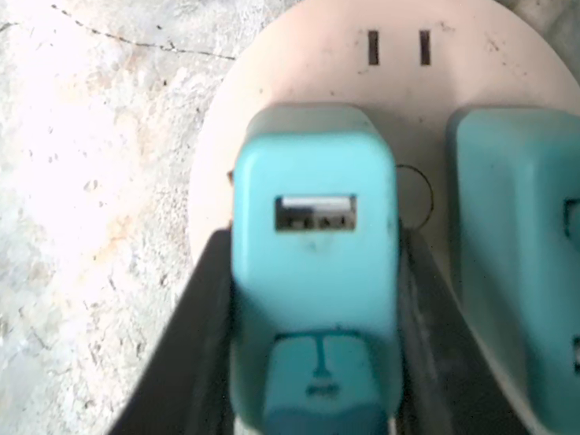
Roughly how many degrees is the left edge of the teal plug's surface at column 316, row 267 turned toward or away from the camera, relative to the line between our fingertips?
0°
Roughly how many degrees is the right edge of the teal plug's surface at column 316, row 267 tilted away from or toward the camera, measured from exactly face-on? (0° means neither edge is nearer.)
0°
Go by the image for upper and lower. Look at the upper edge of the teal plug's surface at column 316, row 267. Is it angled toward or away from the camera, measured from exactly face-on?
toward the camera
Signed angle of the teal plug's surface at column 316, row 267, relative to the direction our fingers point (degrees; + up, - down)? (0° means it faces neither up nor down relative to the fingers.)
40
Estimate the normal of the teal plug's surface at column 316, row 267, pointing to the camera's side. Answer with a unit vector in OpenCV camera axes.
x=-0.04, y=0.20, z=-0.98
